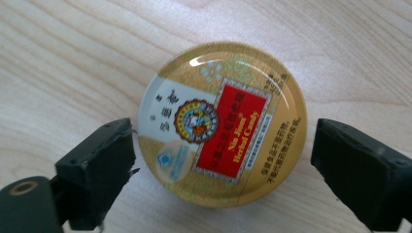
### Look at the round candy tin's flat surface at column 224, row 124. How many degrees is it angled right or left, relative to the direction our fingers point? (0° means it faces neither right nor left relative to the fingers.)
right by 2 deg

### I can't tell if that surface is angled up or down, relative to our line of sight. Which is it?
down

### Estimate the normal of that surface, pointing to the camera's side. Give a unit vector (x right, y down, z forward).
x=0.05, y=0.18, z=-0.98

